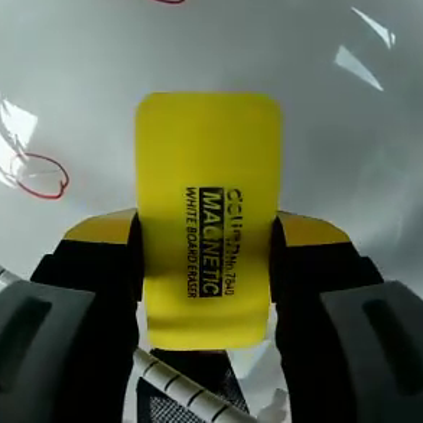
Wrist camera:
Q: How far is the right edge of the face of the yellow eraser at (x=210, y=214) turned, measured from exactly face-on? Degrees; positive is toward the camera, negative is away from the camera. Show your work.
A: Normal (right, down, forward): x=0.06, y=0.28, z=-0.96
Result: -3
